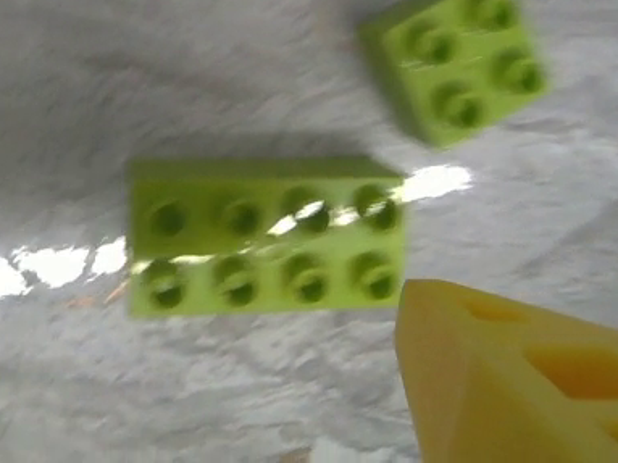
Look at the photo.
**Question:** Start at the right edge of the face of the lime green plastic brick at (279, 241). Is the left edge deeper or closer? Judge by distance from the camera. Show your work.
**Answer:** Normal (right, down, forward): [0.33, 0.33, -0.88]
Result: closer

